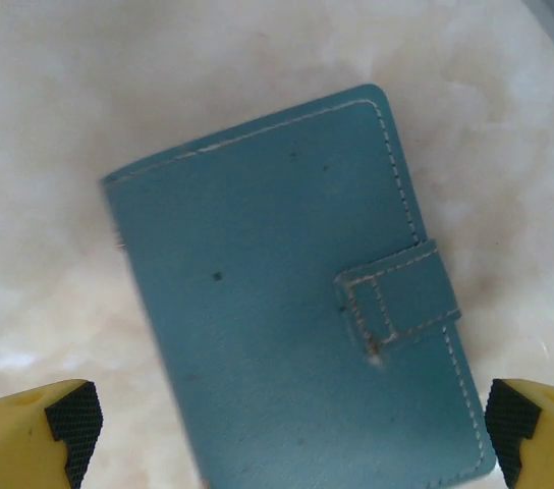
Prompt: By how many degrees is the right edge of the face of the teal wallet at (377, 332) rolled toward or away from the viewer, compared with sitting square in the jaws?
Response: away by 2°

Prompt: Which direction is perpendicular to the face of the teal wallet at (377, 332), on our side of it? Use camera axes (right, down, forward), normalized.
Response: [0.01, 0.06, -1.00]

